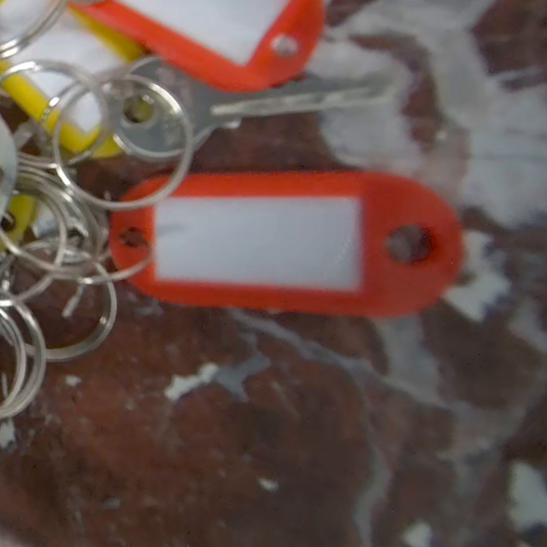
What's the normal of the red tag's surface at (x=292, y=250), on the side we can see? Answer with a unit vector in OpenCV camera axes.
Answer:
(0.26, 0.17, -0.95)
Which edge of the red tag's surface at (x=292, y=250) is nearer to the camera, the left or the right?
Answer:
The left edge
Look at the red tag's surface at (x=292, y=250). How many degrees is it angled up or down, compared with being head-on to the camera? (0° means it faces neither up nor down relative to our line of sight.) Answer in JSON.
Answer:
{"direction": "down", "degrees": 8}
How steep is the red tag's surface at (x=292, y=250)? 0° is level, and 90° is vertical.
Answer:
1 degree
